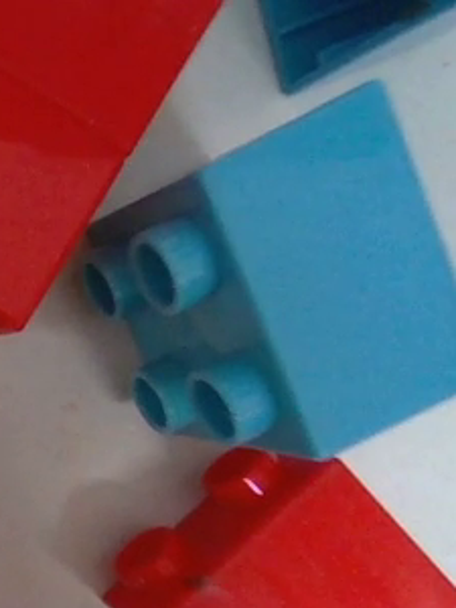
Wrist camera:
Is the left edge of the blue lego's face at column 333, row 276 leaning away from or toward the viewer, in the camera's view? Toward the viewer.
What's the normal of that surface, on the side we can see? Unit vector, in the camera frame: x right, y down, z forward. x=0.48, y=-0.05, z=-0.88
